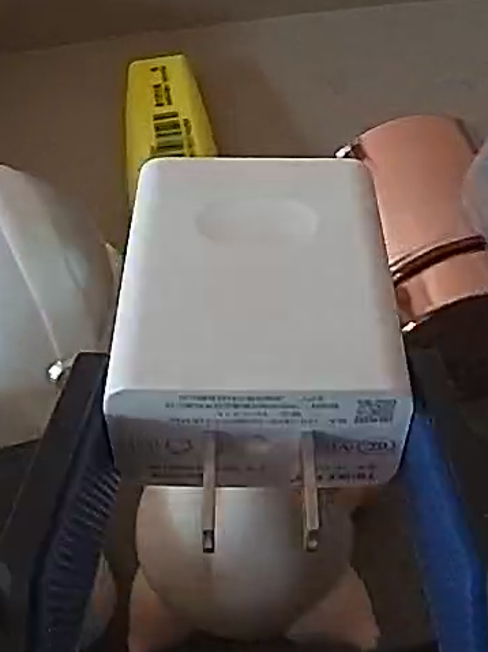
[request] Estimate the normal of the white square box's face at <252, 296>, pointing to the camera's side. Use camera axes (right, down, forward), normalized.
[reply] [0.01, -0.67, -0.74]
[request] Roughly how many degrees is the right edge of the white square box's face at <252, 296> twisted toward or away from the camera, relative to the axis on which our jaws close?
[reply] 0°
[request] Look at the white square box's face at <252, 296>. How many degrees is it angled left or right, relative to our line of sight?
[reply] right by 1°
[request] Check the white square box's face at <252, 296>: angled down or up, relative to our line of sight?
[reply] up
